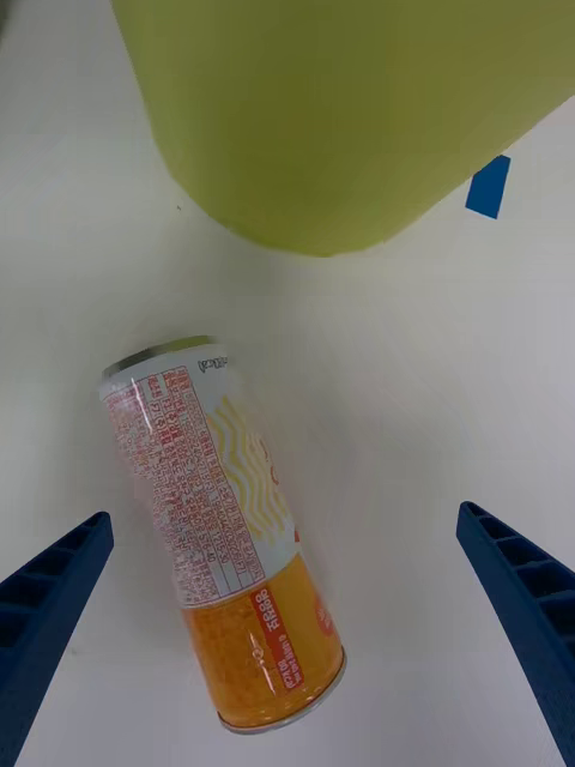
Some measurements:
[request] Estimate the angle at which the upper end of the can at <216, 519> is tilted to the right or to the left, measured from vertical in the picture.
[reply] to the left by 21°
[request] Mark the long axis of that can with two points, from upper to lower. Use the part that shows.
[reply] <151, 347> and <293, 720>
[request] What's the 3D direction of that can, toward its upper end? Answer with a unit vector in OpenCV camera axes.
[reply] (-0.37, -0.93, 0.05)
